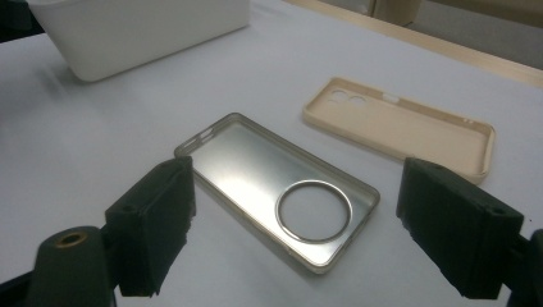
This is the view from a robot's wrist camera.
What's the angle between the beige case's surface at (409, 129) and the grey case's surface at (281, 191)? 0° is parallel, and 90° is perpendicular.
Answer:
1 deg
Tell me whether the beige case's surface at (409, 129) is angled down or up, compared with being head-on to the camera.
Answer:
up
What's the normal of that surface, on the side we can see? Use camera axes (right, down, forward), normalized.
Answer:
(-0.04, -0.70, -0.71)
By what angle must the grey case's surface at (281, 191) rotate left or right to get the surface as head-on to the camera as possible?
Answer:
turn it right by 1 deg
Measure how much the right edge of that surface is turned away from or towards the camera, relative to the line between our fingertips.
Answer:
towards the camera by 3 deg
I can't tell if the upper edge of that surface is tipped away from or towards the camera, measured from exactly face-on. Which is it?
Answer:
away from the camera
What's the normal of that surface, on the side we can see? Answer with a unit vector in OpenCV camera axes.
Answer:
(-0.04, -0.69, -0.72)
